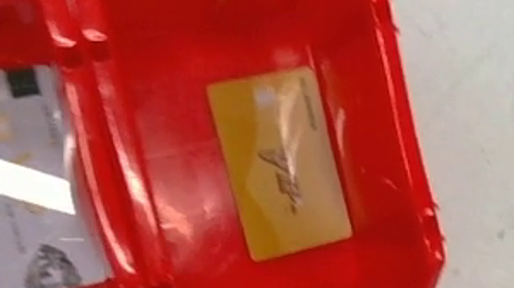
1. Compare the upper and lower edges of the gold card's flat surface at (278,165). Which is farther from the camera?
The upper edge.
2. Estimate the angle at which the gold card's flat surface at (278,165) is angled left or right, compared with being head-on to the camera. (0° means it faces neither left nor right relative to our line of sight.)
14° right.
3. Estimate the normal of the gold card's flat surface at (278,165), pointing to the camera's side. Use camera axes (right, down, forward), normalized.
(0.22, -0.17, -0.96)
